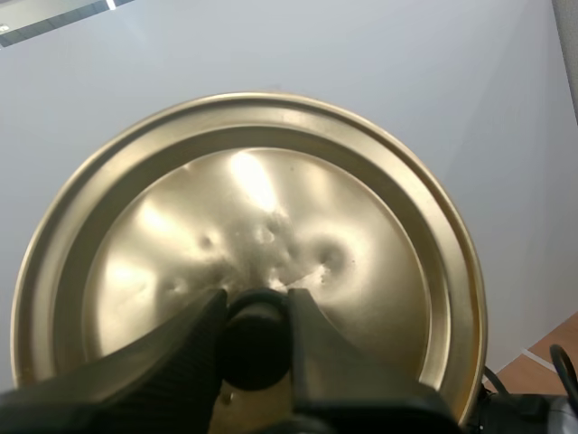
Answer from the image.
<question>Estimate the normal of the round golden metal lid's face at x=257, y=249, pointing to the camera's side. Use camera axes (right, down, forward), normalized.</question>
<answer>(-0.03, -0.06, -1.00)</answer>
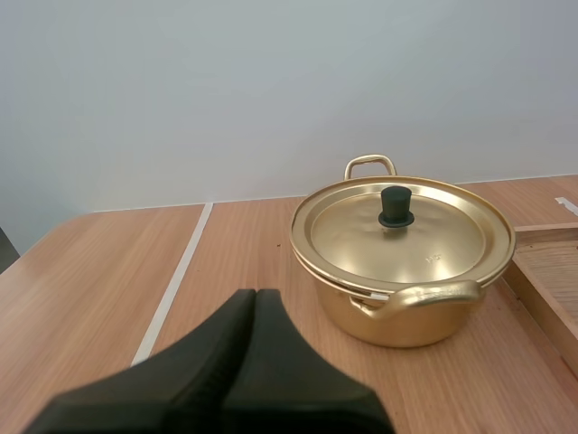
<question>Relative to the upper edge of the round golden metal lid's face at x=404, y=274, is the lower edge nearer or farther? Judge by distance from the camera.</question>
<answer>Nearer</answer>
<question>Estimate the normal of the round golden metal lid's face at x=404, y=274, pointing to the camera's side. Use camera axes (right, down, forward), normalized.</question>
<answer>(-0.12, -0.86, -0.49)</answer>
